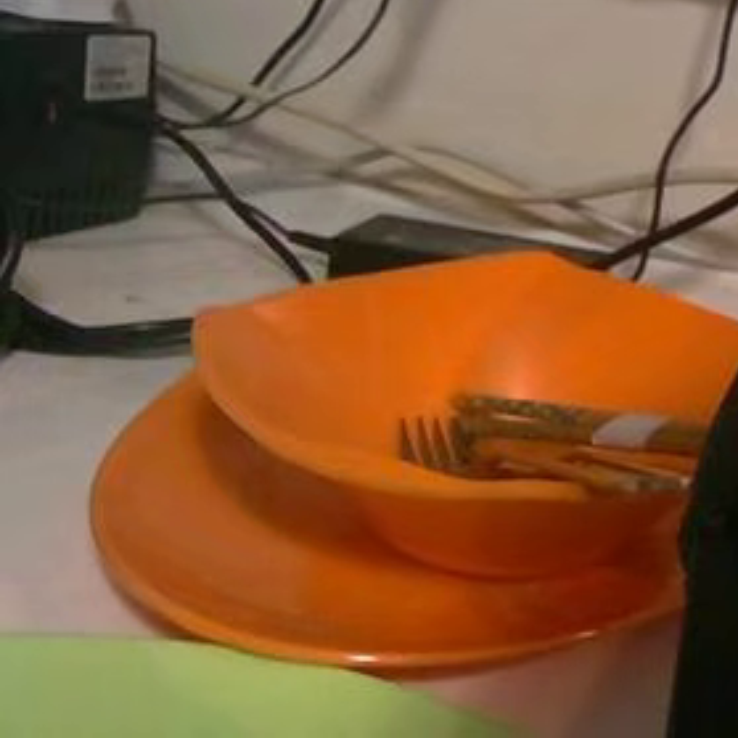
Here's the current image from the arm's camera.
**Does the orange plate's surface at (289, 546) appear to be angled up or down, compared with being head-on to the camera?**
Up

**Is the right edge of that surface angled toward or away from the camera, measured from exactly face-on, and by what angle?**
3 degrees away

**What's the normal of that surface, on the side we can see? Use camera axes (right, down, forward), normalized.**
(0.08, -0.88, -0.47)

